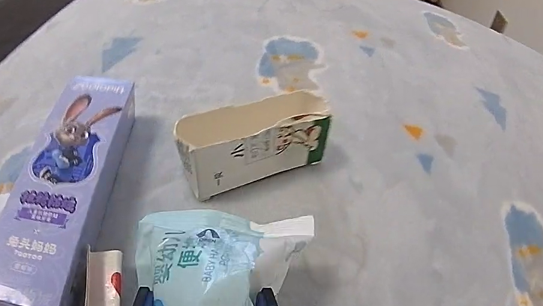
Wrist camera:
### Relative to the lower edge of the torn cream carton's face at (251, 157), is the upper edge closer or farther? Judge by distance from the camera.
closer

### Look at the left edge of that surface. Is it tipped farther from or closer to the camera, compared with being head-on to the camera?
closer

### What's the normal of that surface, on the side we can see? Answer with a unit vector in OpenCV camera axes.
x=0.46, y=0.59, z=-0.67

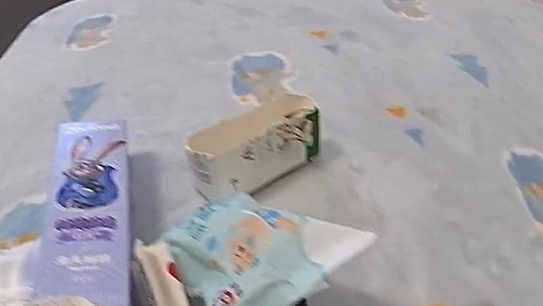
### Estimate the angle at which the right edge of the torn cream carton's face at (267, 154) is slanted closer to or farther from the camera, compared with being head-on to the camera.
42 deg farther

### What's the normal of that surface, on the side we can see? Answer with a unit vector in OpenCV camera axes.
x=0.63, y=0.37, z=-0.68

